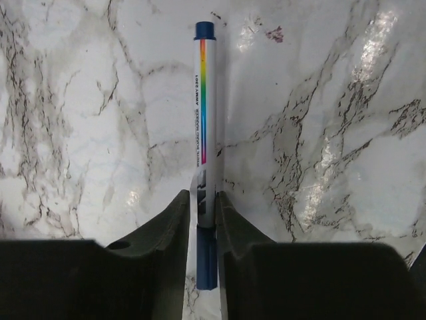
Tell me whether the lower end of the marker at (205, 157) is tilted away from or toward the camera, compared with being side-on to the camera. away
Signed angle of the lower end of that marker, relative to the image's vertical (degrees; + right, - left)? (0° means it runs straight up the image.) 0
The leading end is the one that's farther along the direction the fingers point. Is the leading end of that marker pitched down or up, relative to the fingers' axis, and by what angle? 51 degrees up
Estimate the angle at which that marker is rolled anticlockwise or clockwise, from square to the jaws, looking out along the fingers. 1 degree clockwise
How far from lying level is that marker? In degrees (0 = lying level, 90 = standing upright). 5 degrees
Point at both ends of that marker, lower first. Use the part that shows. (205, 289) and (204, 21)
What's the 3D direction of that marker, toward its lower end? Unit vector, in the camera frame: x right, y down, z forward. x=0.00, y=0.98, z=0.17
